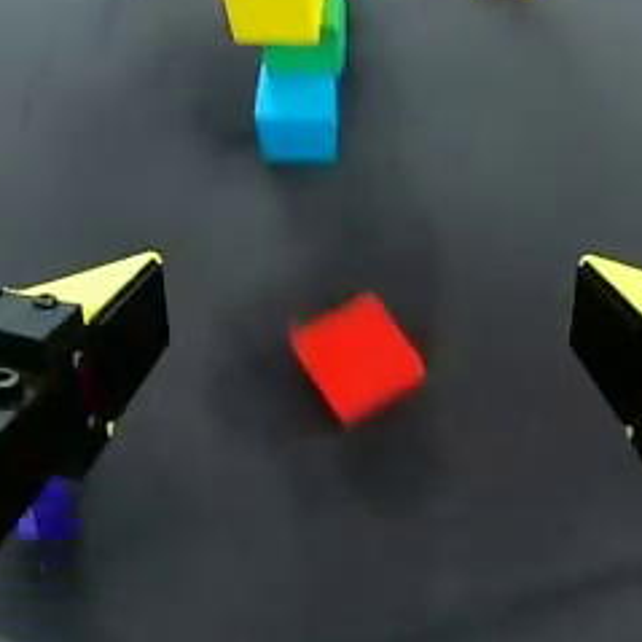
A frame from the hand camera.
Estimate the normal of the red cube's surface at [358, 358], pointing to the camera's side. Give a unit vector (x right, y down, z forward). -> x=-0.07, y=-0.24, z=-0.97
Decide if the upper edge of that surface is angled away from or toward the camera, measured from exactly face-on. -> away
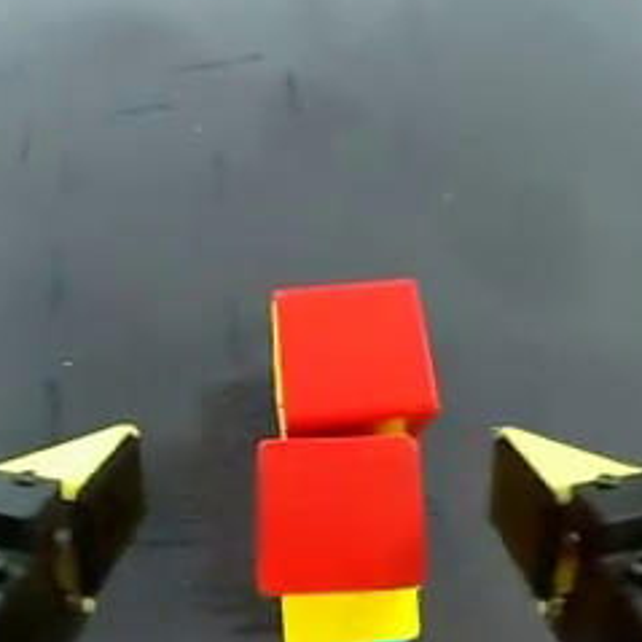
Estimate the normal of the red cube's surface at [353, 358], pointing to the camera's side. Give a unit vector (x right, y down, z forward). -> x=0.00, y=-0.41, z=-0.91
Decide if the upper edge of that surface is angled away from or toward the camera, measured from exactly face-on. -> away
